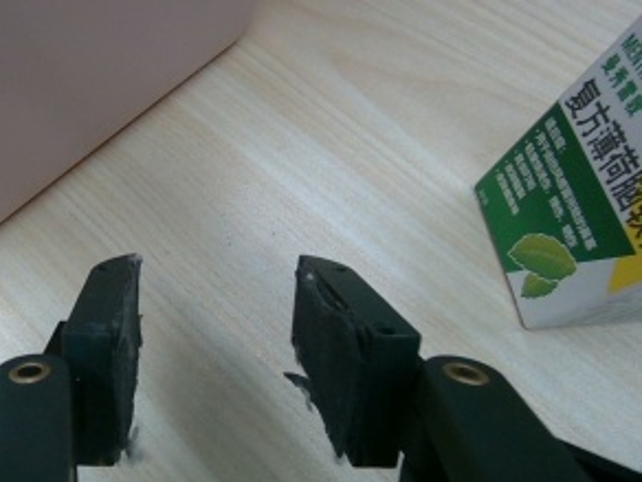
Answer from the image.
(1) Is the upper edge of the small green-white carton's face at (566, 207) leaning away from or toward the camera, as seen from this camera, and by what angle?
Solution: toward by 4°
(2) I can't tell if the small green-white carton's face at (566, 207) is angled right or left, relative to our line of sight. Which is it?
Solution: left
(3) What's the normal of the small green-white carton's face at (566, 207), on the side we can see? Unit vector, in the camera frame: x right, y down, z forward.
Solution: x=-0.95, y=0.08, z=-0.31
